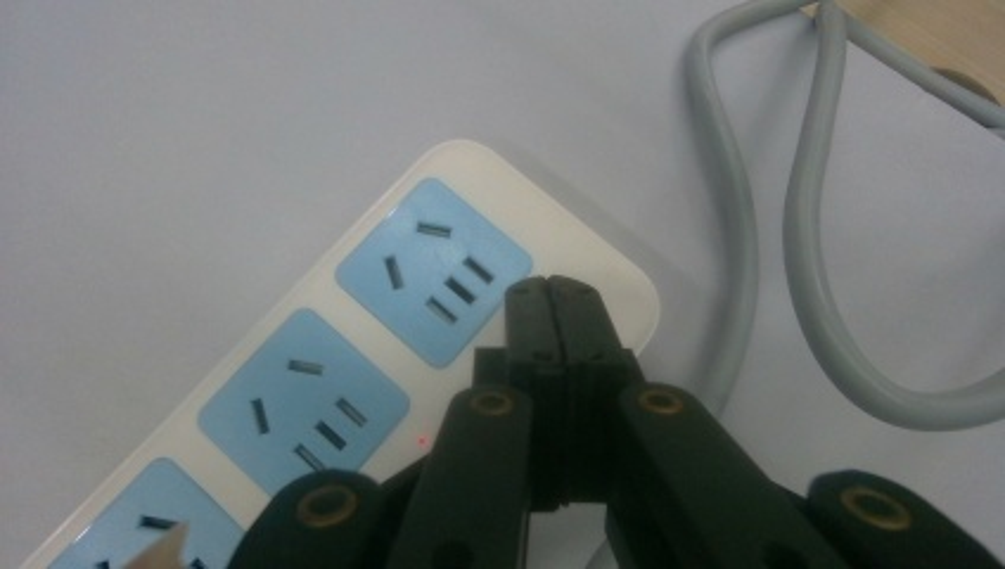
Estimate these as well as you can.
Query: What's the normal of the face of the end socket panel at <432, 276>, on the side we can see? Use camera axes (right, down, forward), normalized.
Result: x=0.06, y=-0.22, z=-0.97
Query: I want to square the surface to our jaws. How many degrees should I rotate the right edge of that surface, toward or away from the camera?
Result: Turn it 3° toward the camera.
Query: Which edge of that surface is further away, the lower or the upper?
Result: Upper.
